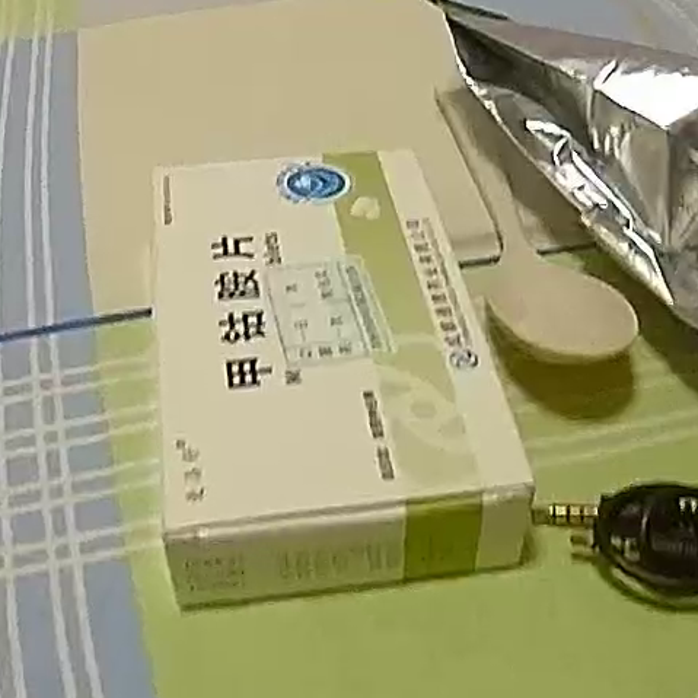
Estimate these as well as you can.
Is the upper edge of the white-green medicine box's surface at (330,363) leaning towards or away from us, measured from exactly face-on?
away
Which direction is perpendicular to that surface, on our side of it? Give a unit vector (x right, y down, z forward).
(0.00, -0.73, -0.69)
